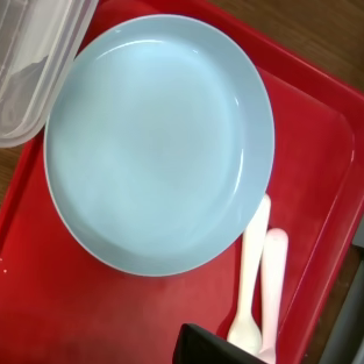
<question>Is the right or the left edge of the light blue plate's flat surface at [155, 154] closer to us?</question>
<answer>Left</answer>
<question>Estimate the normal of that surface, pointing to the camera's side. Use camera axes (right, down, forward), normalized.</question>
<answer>(0.60, 0.05, -0.80)</answer>
